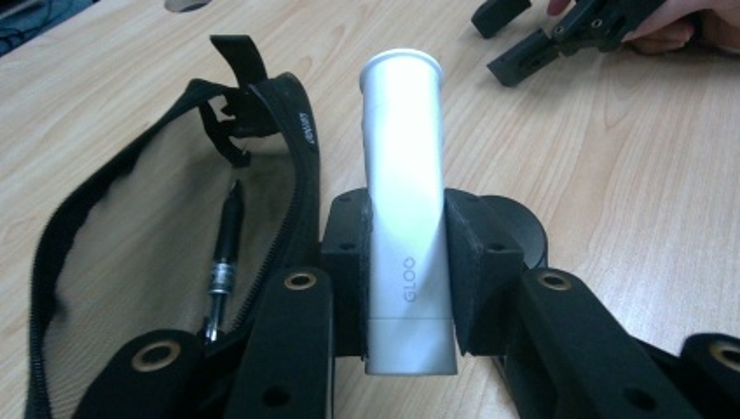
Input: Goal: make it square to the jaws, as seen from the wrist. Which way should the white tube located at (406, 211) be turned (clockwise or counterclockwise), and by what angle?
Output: turn it clockwise by 1°
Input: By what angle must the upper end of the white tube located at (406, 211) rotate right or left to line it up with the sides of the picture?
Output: turn it right by 3°
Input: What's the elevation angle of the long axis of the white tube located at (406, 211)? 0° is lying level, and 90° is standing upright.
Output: 10°
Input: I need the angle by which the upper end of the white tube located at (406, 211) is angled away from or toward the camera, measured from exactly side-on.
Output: away by 27°
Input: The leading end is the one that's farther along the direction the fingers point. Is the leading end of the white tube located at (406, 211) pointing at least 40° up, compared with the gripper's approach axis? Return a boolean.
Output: true
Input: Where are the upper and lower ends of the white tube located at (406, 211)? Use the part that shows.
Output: (397, 49) and (414, 374)
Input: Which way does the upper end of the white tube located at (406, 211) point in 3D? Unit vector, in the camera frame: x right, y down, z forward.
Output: [-0.01, -0.92, 0.39]
